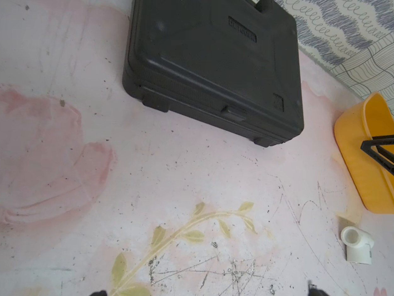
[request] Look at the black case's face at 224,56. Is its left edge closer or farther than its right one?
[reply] closer
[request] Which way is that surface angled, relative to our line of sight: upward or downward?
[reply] upward
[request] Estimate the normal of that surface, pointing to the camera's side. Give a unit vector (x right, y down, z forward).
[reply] (0.49, -0.30, -0.82)
